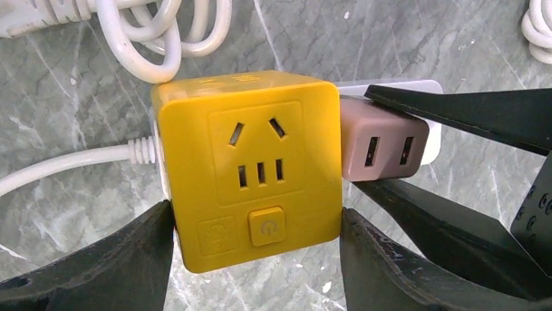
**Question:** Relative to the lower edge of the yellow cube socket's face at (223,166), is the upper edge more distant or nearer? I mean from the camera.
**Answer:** nearer

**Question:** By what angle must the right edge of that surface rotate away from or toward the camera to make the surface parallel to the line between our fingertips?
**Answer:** turn it 19 degrees toward the camera

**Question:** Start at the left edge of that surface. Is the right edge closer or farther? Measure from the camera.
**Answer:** farther

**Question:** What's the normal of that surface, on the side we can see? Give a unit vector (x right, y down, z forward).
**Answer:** [0.32, 0.24, -0.91]

